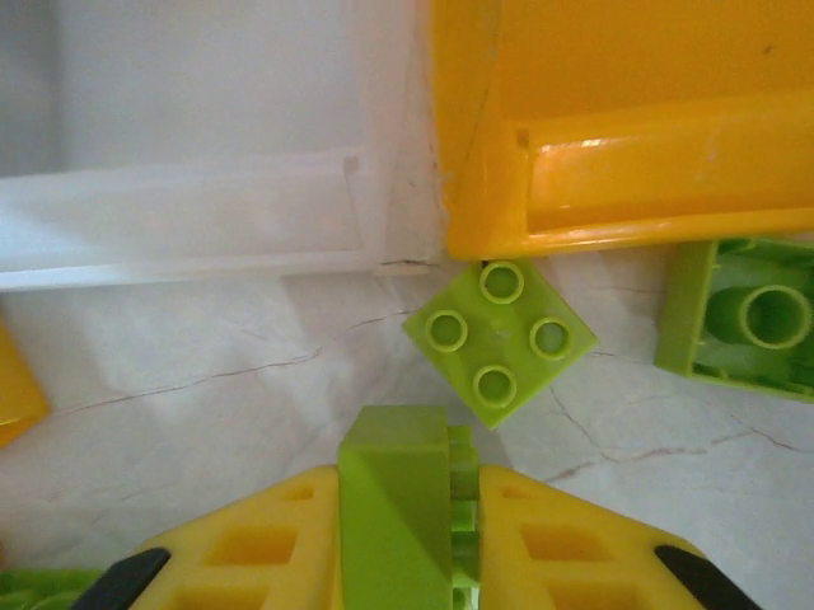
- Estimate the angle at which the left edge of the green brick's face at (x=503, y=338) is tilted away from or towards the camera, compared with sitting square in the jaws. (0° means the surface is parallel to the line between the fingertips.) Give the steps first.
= Normal (right, down, forward): [-0.13, 0.01, -0.99]
Line between the fingertips: [1.00, -0.01, 0.00]
Result: Away from the camera by 8 degrees.
